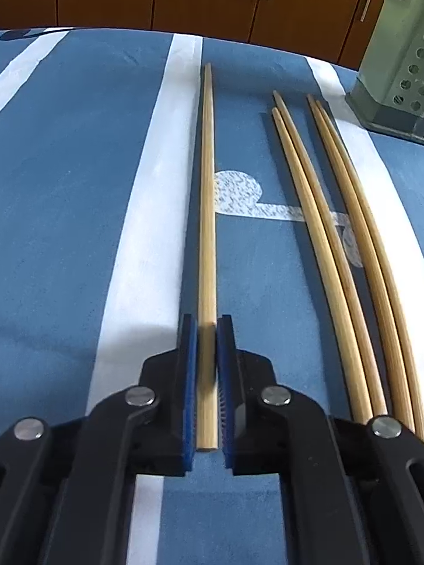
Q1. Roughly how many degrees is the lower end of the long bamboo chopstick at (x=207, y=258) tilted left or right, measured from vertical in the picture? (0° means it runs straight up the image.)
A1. 0 degrees

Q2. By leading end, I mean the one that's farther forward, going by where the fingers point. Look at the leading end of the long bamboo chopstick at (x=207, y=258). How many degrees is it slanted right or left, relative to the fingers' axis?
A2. 0 degrees

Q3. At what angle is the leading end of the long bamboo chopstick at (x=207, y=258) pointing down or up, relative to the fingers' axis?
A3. 37 degrees up

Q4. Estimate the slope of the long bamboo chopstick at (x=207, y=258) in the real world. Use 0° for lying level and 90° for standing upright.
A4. 0 degrees

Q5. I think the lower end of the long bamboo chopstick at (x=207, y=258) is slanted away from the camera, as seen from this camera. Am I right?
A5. No

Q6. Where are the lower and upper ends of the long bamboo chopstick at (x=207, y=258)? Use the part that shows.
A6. (x=207, y=450) and (x=207, y=65)

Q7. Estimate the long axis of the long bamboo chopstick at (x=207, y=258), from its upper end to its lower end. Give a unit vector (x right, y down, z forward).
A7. x=0.01, y=0.85, z=-0.52

